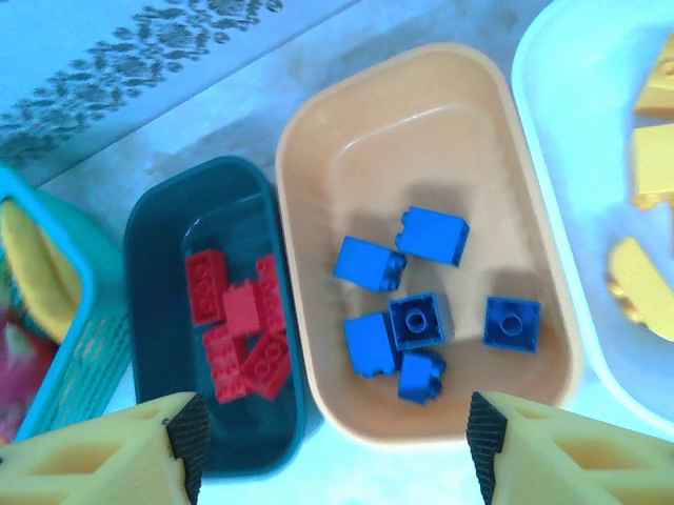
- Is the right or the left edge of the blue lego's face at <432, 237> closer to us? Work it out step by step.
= Normal (right, down, forward): (-0.43, -0.11, -0.90)
Result: the right edge
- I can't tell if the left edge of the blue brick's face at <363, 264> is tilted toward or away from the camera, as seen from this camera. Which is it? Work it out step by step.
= Normal (right, down, forward): (-0.47, -0.11, -0.88)
Result: away from the camera
